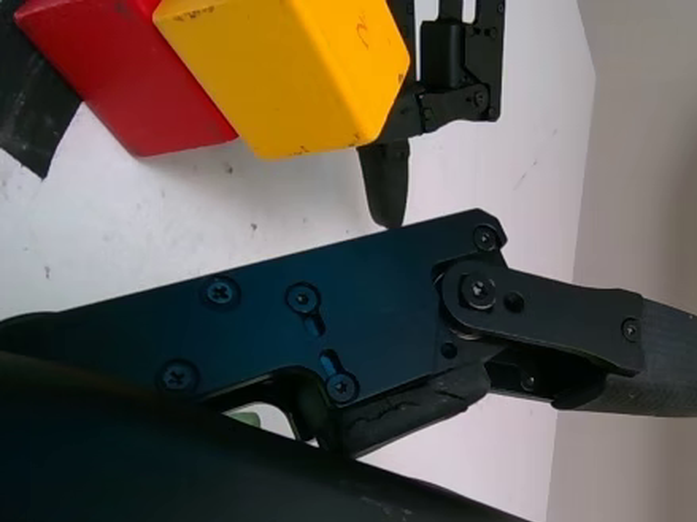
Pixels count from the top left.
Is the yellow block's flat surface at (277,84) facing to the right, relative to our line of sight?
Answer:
no
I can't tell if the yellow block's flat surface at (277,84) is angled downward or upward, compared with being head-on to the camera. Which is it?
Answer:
down
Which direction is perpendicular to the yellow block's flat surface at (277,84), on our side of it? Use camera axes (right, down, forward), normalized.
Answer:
(-0.34, 0.71, -0.61)
